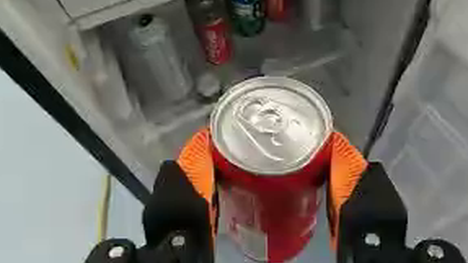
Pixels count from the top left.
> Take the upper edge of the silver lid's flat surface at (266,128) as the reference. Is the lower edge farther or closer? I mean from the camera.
closer
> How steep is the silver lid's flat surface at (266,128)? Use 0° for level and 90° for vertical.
3 degrees
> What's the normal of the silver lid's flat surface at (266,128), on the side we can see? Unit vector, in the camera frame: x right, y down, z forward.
x=-0.07, y=-0.47, z=-0.88
